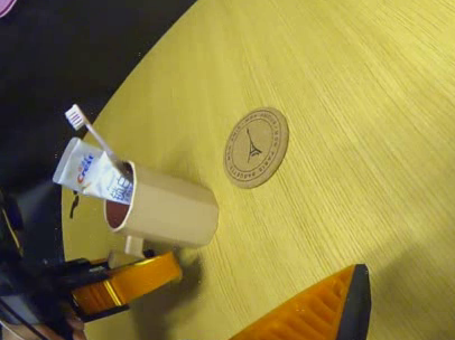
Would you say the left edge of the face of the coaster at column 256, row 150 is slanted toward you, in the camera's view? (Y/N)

N

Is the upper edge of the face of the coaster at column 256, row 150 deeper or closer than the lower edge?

Deeper.

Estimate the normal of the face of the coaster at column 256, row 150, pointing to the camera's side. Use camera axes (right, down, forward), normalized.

x=-0.75, y=-0.27, z=-0.60

